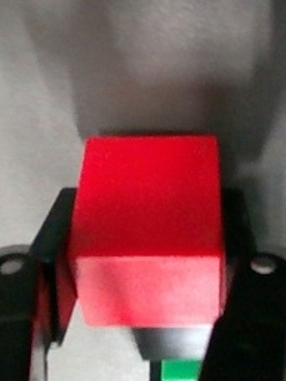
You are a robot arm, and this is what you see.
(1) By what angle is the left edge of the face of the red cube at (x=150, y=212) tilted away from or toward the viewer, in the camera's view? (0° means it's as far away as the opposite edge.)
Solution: 3° away
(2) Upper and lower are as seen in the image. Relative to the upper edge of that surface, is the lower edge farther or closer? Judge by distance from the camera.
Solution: Closer
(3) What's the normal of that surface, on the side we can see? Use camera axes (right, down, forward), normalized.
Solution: x=-0.05, y=-0.56, z=-0.83
